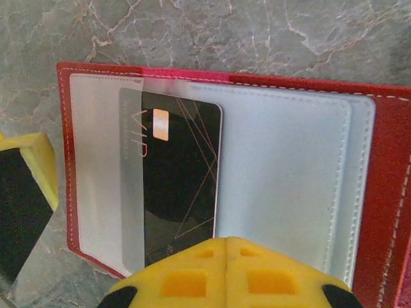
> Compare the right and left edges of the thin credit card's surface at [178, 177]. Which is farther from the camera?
left
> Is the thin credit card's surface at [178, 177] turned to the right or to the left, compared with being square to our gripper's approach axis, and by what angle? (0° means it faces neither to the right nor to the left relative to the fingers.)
left by 34°
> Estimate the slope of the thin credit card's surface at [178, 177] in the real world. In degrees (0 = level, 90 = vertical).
2°
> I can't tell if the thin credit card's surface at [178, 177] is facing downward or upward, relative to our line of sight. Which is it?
down
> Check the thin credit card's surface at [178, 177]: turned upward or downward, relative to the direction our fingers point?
up
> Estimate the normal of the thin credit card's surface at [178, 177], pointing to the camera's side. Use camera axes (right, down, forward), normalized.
[-0.61, 0.19, -0.77]
